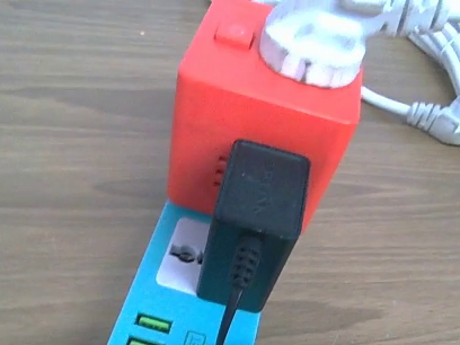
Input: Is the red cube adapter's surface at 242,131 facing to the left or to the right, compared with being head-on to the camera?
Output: left
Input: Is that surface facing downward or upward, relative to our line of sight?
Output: down
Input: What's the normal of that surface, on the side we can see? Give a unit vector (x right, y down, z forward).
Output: [-0.22, 0.60, -0.77]
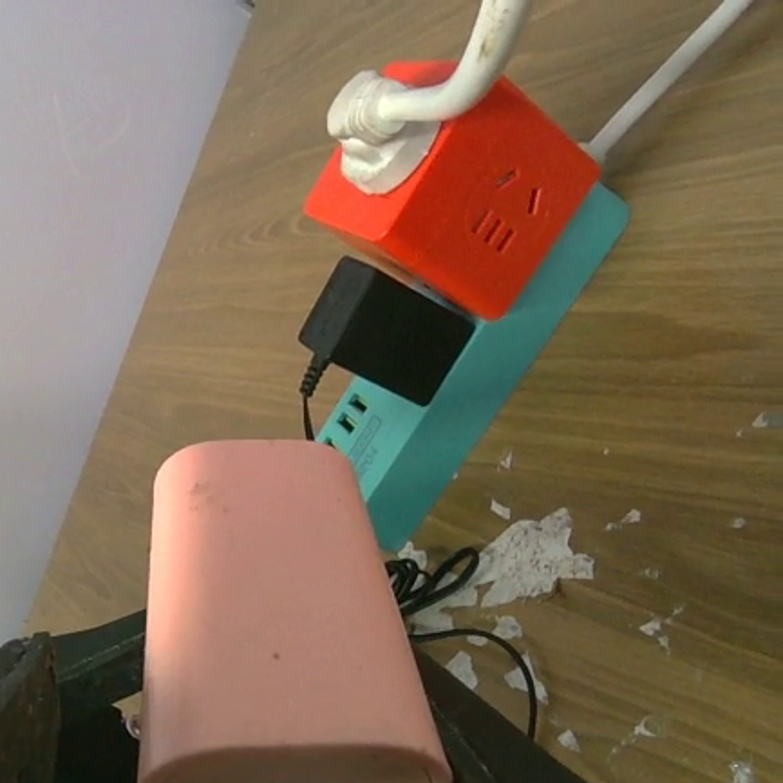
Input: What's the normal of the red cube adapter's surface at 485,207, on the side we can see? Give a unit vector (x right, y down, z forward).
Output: [0.50, 0.40, -0.77]
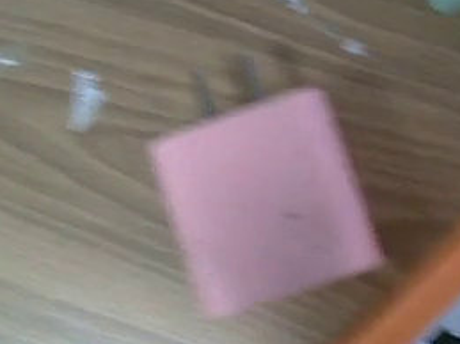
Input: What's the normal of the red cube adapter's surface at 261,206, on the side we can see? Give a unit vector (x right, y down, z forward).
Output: [-0.21, -0.09, -0.97]
